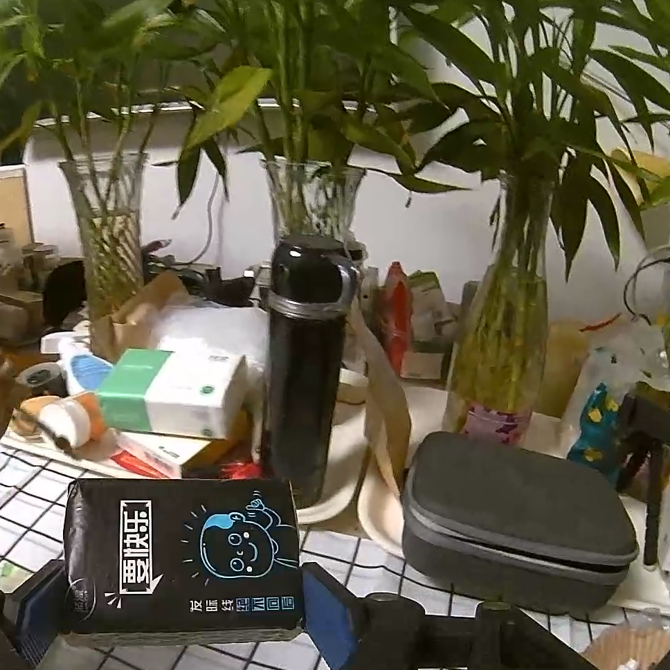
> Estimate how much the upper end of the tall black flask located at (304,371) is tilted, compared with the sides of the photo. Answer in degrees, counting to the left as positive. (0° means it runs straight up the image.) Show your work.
Ends: upper (315,236); lower (288,506)
Result: -6
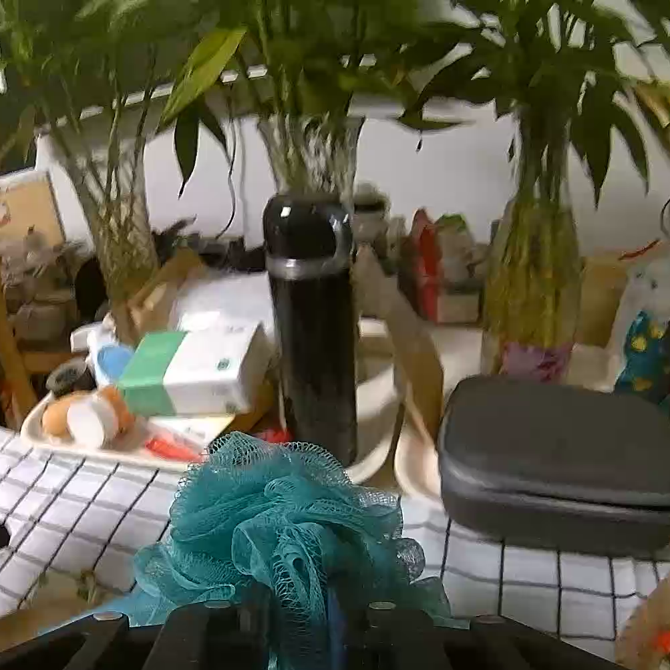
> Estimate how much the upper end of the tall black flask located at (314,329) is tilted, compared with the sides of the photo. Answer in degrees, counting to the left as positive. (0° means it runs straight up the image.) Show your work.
Ends: upper (301,191); lower (327,467)
Result: 5
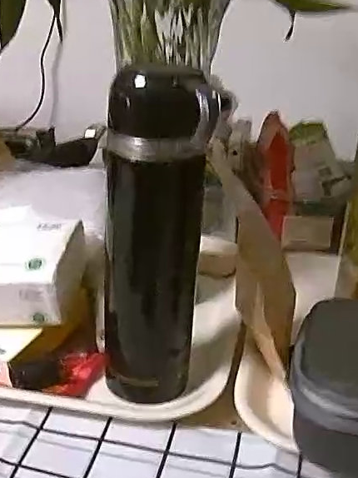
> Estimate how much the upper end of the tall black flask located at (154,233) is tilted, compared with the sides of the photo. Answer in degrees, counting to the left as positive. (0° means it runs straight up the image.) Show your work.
Ends: upper (164,65); lower (146,402)
Result: -3
